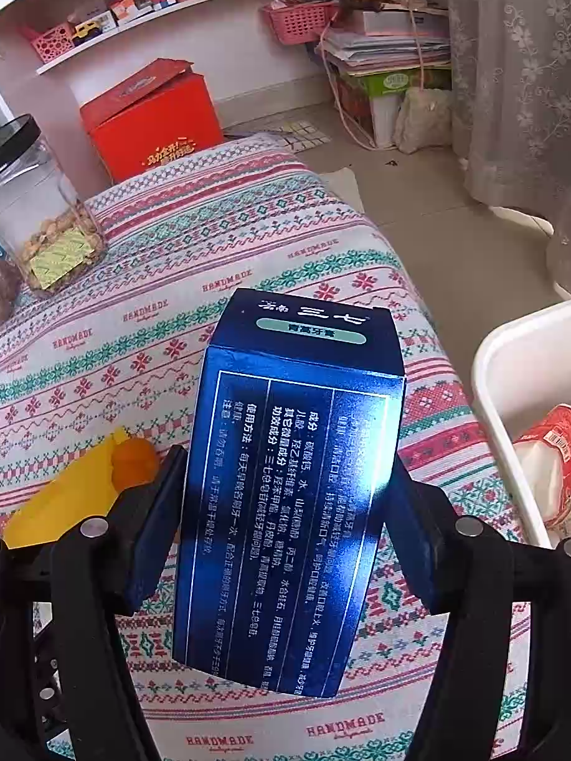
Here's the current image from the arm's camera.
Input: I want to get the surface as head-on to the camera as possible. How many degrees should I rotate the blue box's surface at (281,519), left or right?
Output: turn it 3 deg right
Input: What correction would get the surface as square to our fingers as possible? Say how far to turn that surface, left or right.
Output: turn it 3 deg right
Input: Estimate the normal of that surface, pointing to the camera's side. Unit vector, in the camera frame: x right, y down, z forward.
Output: (-0.05, -0.08, -1.00)
